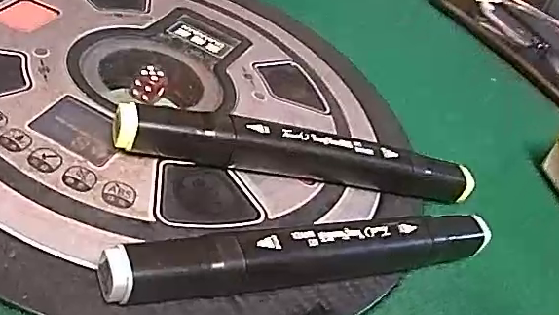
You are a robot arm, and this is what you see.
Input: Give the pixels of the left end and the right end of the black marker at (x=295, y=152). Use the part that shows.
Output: (x=114, y=126) and (x=473, y=188)
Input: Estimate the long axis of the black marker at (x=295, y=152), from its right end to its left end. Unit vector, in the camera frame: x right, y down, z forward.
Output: (-0.90, -0.13, -0.41)
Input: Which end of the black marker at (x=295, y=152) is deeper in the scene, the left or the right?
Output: The right end.
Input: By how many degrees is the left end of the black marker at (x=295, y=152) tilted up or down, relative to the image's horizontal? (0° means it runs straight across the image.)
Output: Up by 10°.
